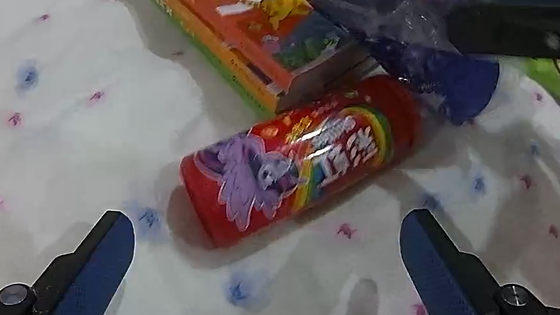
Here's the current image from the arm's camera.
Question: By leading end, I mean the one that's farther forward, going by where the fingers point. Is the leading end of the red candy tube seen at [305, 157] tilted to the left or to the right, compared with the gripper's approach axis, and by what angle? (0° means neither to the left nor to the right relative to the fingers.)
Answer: right by 64 degrees

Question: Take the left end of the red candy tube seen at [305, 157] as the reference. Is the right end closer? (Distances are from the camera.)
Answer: no

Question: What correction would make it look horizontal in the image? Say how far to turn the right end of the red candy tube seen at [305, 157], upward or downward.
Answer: turn it down by 25 degrees

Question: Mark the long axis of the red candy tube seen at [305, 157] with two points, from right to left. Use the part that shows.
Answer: [417, 101] and [191, 209]

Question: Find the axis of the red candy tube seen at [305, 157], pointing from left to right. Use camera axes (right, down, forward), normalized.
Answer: [0.85, -0.39, 0.34]

